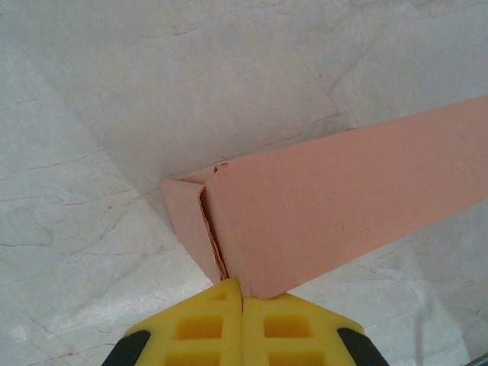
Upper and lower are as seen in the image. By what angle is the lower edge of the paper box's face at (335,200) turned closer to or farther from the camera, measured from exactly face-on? 18 degrees closer to the camera
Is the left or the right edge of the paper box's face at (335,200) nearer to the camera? the left edge
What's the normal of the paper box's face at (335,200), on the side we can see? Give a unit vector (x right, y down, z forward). [0.30, -0.31, -0.90]
